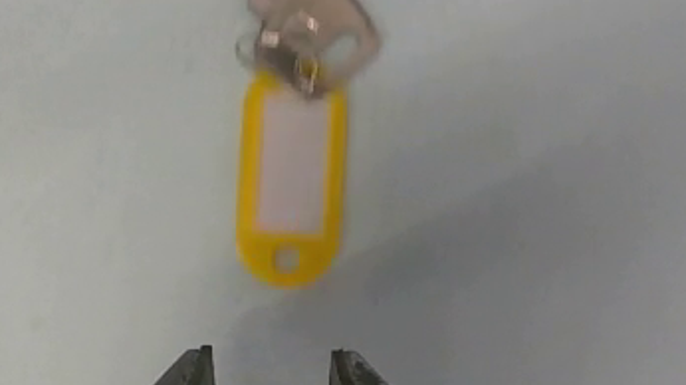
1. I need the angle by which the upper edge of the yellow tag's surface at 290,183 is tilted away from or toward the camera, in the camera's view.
Away from the camera by 7°.
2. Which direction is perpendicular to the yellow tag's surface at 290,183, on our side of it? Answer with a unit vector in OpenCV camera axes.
(0.06, -0.11, -0.99)
